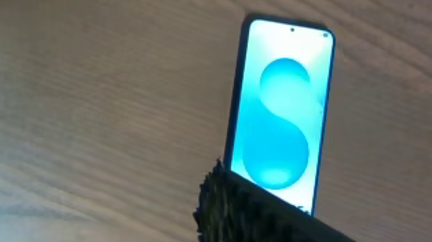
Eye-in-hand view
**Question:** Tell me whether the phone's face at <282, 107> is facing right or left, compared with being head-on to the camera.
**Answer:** Right.

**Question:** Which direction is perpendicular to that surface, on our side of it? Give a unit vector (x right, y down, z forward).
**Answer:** (0.50, 0.14, -0.86)

